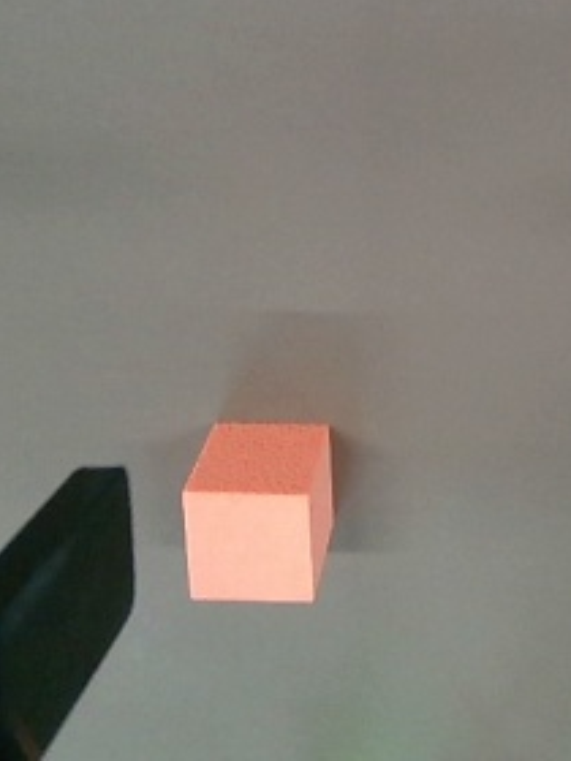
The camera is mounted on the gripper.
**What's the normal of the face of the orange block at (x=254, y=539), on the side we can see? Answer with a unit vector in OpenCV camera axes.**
(-0.18, 0.50, -0.85)

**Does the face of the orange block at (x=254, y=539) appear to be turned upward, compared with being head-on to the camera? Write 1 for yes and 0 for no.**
0

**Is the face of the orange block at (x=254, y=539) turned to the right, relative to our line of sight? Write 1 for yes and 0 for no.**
0

